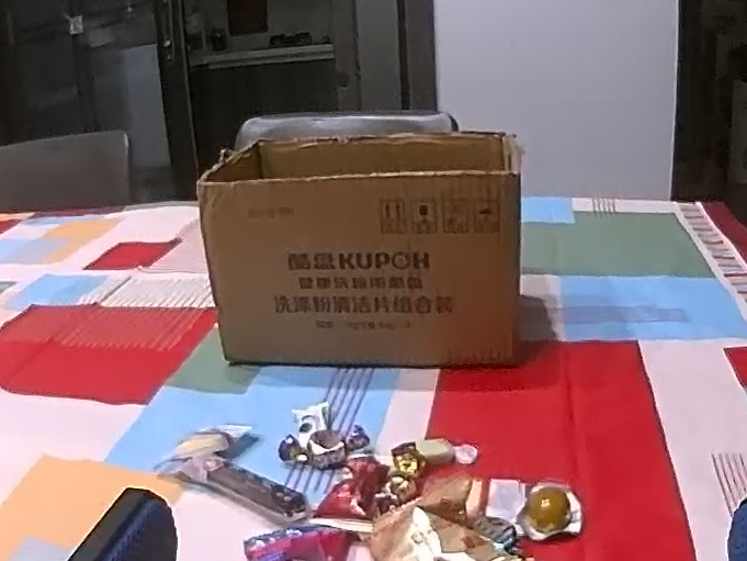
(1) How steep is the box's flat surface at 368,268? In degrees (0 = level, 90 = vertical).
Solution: 88°
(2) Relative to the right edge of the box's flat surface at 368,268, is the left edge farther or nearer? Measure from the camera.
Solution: farther
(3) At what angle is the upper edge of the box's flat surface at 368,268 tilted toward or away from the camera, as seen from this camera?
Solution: toward by 24°
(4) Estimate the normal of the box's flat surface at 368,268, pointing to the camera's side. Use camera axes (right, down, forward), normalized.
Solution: x=-0.16, y=0.42, z=-0.89
